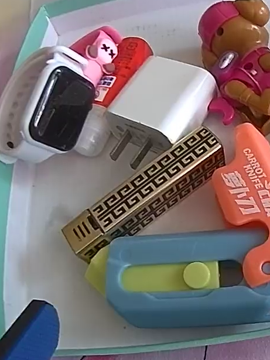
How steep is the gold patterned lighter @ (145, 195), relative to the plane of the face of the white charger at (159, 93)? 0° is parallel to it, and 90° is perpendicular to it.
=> 2°
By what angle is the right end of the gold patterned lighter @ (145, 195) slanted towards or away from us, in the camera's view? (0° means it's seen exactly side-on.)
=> 5° away from us
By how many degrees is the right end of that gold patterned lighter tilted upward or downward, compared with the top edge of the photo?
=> 35° upward
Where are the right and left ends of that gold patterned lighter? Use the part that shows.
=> (220, 142) and (70, 248)
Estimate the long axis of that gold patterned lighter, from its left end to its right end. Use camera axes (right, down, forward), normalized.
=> (0.82, -0.57, 0.08)
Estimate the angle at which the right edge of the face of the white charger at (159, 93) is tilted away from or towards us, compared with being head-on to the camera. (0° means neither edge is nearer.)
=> 14° towards us
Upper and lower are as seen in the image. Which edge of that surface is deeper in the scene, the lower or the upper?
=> the upper edge
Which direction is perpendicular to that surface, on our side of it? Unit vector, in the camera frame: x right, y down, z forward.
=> (-0.25, -0.44, -0.86)
